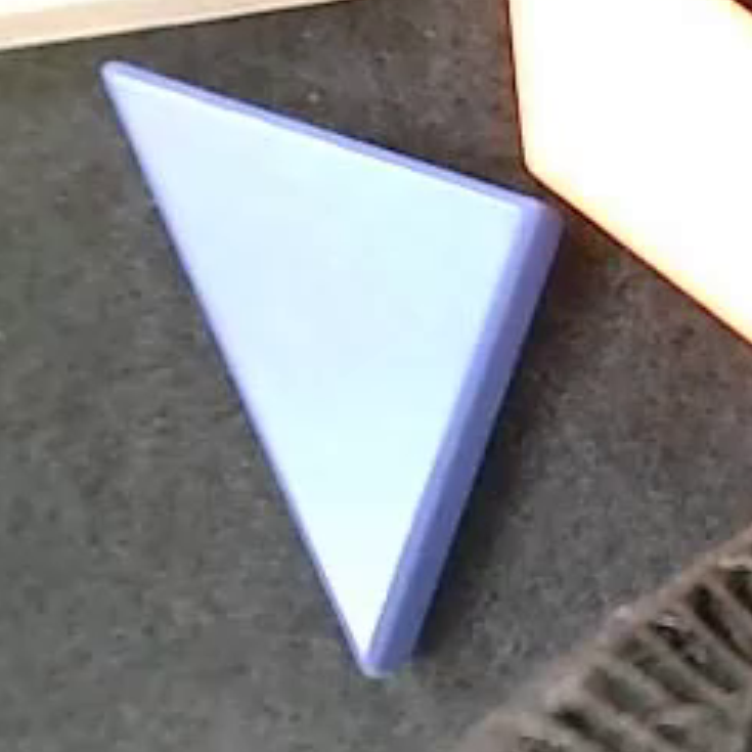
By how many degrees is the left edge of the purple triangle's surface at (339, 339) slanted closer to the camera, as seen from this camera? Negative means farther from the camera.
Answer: -25
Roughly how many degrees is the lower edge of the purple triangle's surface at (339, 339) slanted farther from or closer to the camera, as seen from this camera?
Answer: 2° closer
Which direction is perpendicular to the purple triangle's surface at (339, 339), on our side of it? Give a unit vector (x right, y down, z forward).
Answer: (-0.40, -0.01, -0.92)
